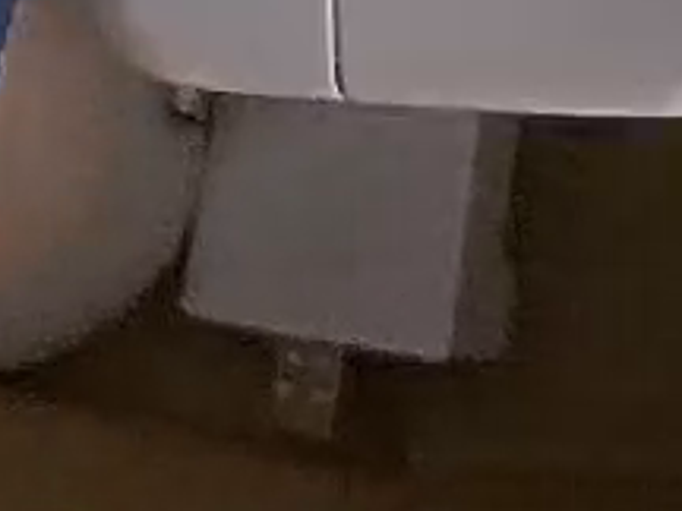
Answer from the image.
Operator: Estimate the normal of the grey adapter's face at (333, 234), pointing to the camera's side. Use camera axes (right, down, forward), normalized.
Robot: [-0.19, 0.02, -0.98]
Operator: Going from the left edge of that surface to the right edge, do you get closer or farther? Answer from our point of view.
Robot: Closer.
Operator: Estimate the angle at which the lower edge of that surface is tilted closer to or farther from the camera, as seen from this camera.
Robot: 0°.
